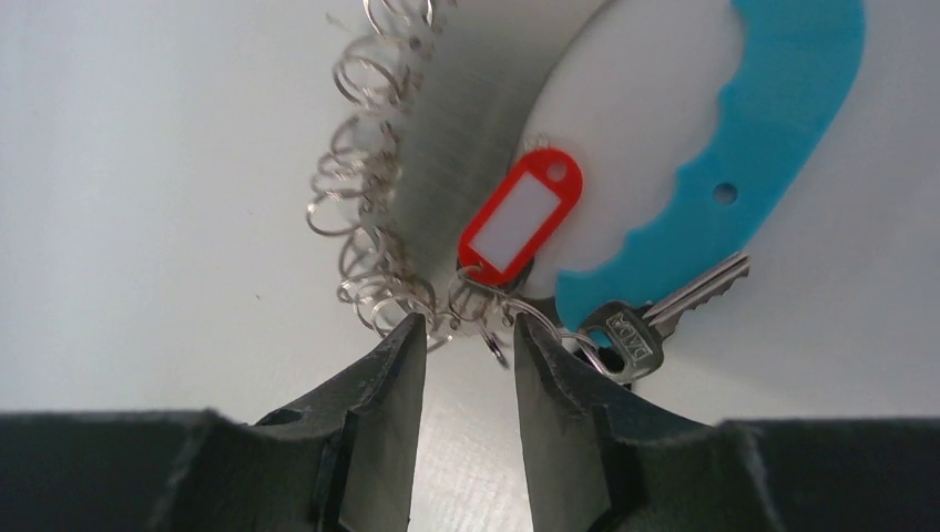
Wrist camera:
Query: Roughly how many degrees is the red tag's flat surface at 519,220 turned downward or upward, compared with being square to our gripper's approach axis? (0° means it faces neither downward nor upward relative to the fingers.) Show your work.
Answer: Normal (right, down, forward): [-0.24, 0.14, -0.96]
Fingers: [0.00, -0.78, 0.63]
Result: Up by 43 deg
